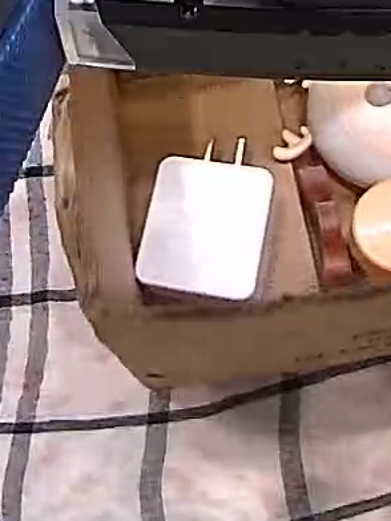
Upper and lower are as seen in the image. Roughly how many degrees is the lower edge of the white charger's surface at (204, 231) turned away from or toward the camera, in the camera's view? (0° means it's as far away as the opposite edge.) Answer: 15 deg toward
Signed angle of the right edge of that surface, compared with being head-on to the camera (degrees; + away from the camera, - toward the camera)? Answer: -5
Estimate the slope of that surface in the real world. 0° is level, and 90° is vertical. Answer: 3 deg
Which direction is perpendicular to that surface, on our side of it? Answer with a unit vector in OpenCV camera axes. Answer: (-0.10, -0.22, -0.97)
